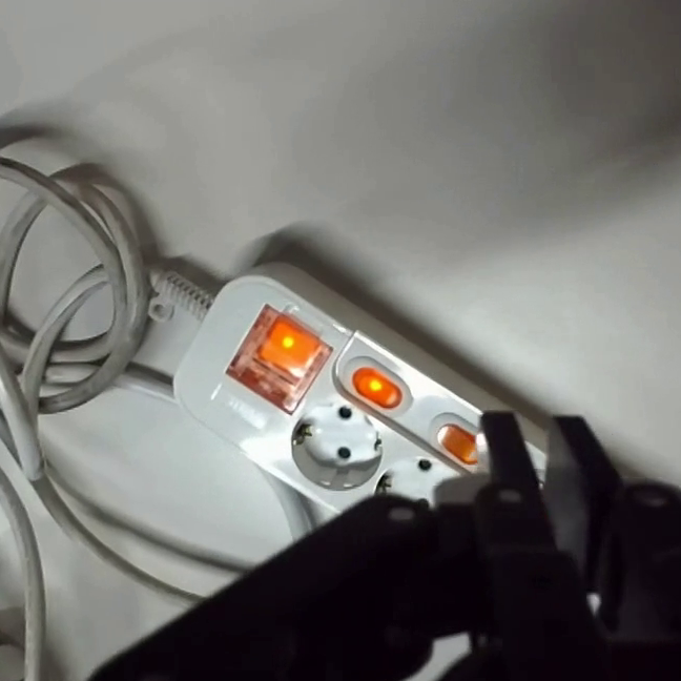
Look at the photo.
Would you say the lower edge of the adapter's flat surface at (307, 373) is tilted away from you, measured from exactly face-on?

Yes

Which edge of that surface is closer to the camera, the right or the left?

Right

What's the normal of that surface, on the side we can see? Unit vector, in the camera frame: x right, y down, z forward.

(-0.17, 0.27, -0.95)

